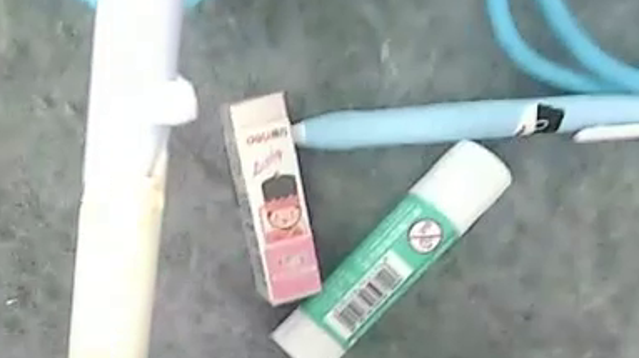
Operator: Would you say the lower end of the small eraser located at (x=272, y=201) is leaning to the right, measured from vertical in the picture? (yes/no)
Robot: yes
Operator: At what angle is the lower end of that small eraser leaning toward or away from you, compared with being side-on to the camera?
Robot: 7 deg away
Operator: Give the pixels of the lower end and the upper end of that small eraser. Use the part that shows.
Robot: (x=291, y=302) and (x=253, y=99)
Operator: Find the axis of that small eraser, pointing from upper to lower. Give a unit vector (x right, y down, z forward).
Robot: x=0.18, y=0.98, z=0.10
